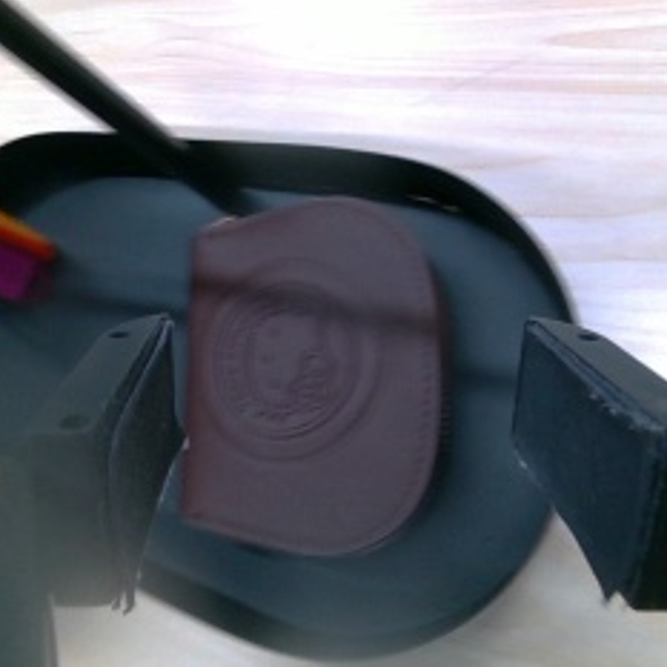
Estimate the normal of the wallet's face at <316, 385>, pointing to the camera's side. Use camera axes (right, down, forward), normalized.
(-0.33, -0.16, -0.93)
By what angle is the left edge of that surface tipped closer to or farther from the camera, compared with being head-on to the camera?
21 degrees farther
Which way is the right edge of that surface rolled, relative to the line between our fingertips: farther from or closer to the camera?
closer
